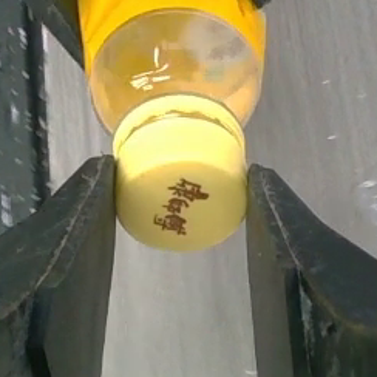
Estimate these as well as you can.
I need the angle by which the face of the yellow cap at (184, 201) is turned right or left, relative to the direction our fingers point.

6° right.

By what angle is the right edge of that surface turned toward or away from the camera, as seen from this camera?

6° away.

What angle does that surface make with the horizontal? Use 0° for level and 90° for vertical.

42°.

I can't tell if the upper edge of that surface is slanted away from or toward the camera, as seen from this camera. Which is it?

Toward.

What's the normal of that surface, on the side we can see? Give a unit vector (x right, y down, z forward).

[0.08, 0.59, -0.81]

